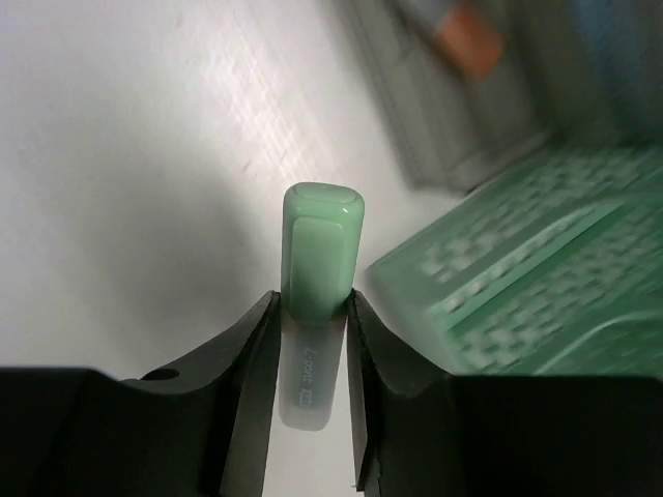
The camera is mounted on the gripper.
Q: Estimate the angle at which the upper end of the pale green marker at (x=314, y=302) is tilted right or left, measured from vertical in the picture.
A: Right by 4°.
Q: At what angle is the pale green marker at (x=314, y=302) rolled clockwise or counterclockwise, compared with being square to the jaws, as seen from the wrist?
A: Clockwise by 4°.
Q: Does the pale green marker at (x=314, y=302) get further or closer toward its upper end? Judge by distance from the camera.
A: Closer.
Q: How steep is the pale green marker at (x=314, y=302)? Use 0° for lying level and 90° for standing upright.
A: 18°.
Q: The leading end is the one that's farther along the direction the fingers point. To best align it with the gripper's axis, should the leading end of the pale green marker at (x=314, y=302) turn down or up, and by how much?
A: Turn it down by 70°.
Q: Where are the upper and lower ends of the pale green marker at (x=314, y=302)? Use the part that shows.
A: (x=322, y=183) and (x=305, y=429)
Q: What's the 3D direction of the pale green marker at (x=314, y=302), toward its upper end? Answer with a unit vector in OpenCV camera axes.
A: [0.07, -0.86, -0.50]
